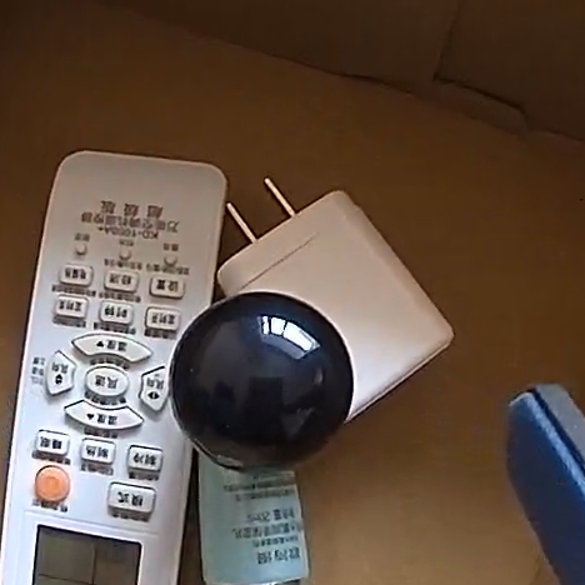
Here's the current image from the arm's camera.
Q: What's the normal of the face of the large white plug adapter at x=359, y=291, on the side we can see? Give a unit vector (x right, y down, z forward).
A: (0.05, -0.23, -0.97)
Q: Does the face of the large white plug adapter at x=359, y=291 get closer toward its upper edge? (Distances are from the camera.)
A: No.
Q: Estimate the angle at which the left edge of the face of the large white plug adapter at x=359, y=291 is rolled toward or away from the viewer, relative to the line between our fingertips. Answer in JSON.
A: {"direction": "none", "degrees": 0}
